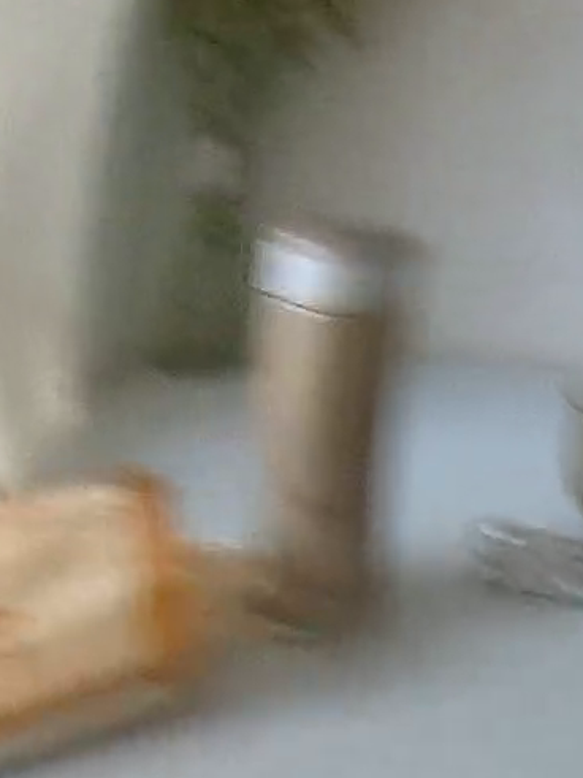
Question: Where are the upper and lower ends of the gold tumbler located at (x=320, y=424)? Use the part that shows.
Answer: (x=348, y=224) and (x=310, y=626)

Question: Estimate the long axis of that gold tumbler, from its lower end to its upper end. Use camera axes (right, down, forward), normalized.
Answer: x=0.04, y=-0.96, z=-0.28

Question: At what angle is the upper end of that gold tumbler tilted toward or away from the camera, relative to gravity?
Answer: 0°

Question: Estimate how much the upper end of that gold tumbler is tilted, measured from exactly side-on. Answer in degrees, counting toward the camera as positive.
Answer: 19

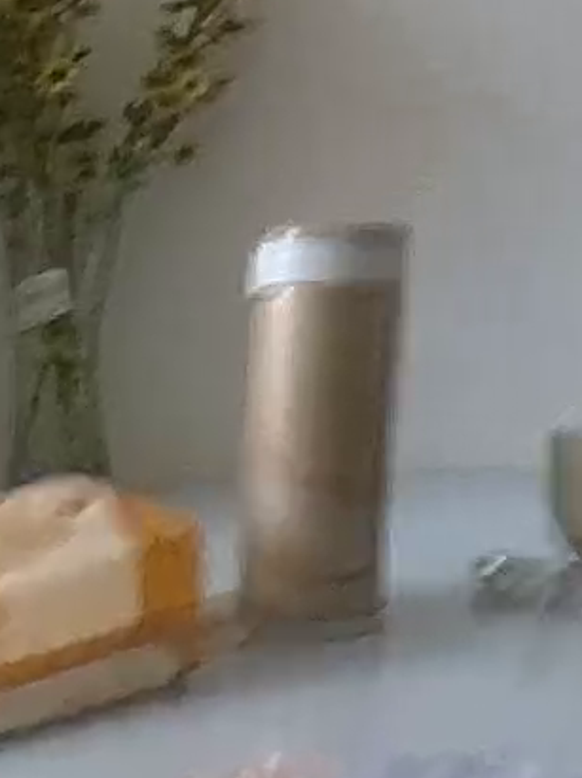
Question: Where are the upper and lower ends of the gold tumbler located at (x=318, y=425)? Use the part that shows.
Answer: (x=335, y=225) and (x=310, y=629)

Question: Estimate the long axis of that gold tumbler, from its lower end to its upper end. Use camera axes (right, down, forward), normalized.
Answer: x=0.01, y=-1.00, z=-0.04

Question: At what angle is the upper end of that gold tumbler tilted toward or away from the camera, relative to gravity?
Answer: away by 1°

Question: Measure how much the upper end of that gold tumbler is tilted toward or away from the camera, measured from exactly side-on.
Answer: toward by 4°

